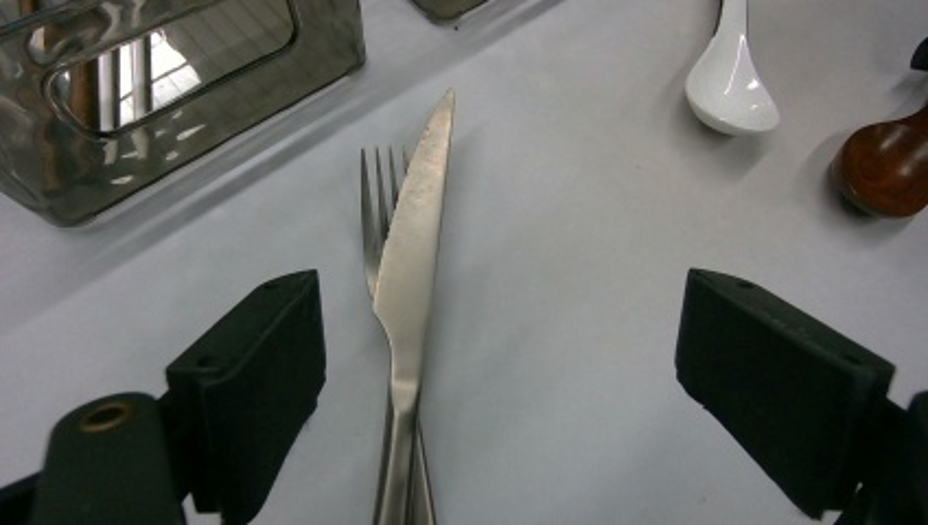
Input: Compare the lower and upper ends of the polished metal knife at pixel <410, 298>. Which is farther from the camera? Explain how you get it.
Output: Ends: upper <433, 88>; lower <386, 524>
Axis, lower to upper (right, down, forward): [0.07, -0.96, 0.28]
Result: upper
